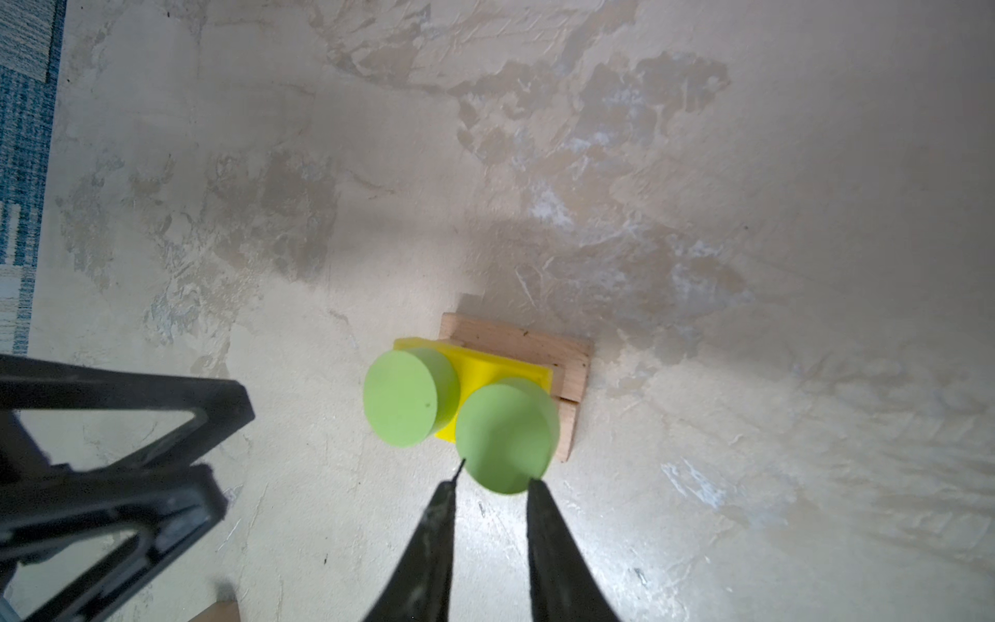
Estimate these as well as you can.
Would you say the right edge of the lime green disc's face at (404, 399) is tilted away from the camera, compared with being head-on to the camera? No.
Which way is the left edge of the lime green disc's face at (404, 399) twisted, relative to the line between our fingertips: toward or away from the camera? Away.
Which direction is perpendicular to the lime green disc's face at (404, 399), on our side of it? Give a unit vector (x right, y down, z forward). x=-0.36, y=-0.02, z=-0.93
